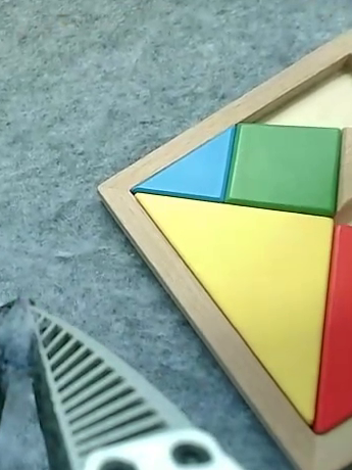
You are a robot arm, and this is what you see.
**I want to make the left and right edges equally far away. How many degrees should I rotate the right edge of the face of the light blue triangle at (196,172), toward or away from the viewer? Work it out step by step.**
Normal (right, down, forward): x=-0.04, y=-0.42, z=-0.91
Result: Turn it away from the viewer by 1°

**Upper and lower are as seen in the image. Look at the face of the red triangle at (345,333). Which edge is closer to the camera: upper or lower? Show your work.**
Normal (right, down, forward): x=-0.02, y=-0.41, z=-0.91
Result: Lower

